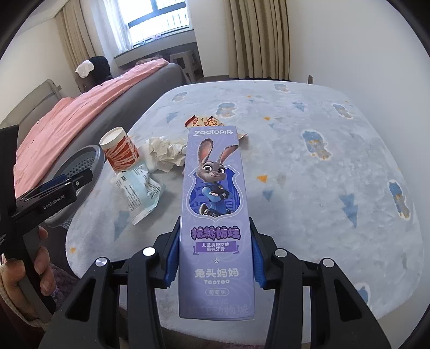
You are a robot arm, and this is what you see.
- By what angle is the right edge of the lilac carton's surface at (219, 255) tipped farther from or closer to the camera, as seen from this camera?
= 0 deg
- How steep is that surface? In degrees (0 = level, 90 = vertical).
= 9 deg
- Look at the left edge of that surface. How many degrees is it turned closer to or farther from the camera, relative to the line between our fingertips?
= 1 deg farther from the camera
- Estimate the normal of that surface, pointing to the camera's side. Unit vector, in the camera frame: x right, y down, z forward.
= [-0.03, -0.57, -0.82]
